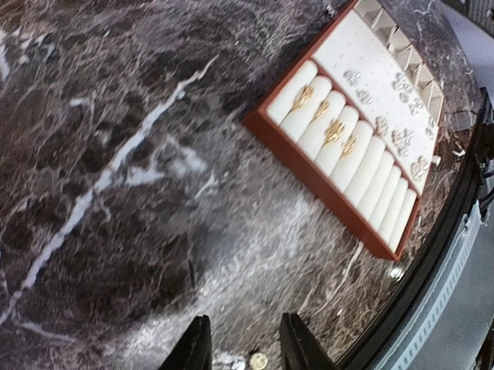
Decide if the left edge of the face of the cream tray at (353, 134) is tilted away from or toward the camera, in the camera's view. toward
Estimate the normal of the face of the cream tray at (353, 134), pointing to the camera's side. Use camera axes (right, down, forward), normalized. (0.39, -0.06, -0.92)
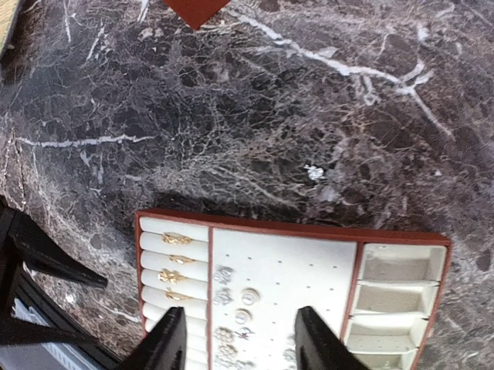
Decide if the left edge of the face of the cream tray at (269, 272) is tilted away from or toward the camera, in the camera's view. away
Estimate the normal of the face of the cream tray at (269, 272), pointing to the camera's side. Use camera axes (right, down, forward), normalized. (-0.28, 0.03, -0.96)
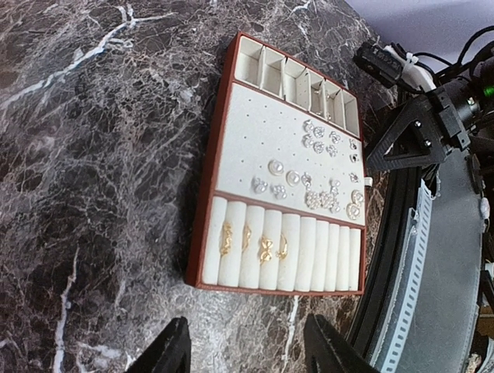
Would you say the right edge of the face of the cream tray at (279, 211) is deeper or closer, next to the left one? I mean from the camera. deeper
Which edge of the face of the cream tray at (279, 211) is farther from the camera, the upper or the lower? upper
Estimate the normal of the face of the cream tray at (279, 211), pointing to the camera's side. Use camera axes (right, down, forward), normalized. (0.46, -0.22, -0.86)
